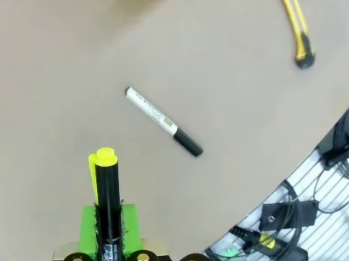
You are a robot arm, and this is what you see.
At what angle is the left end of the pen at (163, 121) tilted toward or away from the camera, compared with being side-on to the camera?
toward by 9°

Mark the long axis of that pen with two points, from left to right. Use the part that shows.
(125, 89) and (200, 154)

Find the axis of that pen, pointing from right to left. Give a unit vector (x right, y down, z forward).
x=-0.74, y=-0.64, z=-0.19

